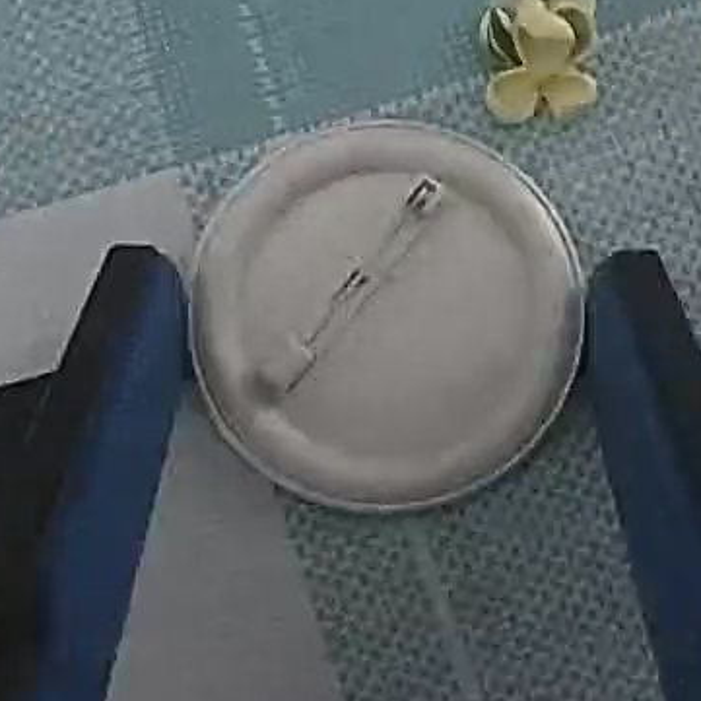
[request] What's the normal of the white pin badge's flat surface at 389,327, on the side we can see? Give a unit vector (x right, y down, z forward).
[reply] x=-0.01, y=-0.08, z=-1.00
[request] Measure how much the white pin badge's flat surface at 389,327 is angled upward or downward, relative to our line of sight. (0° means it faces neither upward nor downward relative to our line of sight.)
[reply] 6° up.
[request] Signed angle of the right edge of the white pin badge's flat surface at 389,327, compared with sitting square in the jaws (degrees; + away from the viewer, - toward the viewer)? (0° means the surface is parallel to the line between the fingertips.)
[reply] 0
